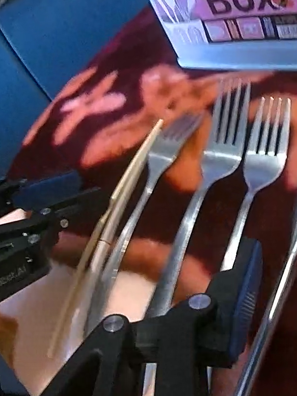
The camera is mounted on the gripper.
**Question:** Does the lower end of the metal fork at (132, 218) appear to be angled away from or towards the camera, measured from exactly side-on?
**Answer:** Towards.

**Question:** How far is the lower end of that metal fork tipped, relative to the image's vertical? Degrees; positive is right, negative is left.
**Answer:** -24

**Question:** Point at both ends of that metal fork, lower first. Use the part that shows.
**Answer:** (90, 334) and (191, 108)

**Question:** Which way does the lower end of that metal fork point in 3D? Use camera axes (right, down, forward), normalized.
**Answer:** (-0.45, 0.87, -0.21)

